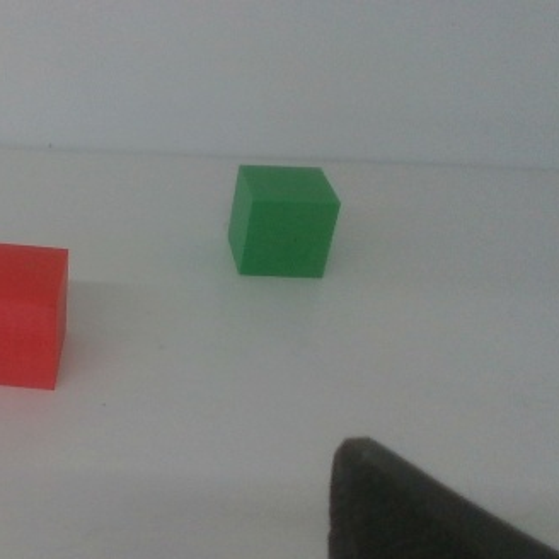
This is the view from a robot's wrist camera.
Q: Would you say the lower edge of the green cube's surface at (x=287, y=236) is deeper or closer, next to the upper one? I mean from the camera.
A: deeper
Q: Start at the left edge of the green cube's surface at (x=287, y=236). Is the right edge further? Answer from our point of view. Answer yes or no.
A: yes
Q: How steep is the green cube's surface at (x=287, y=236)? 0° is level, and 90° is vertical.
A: 87°
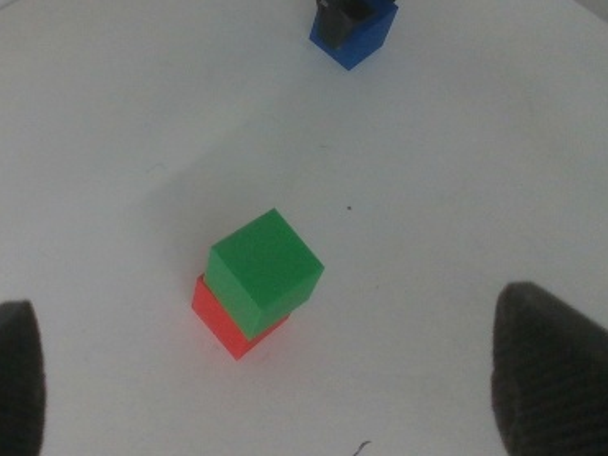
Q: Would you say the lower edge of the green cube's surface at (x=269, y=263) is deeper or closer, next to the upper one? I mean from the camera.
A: closer
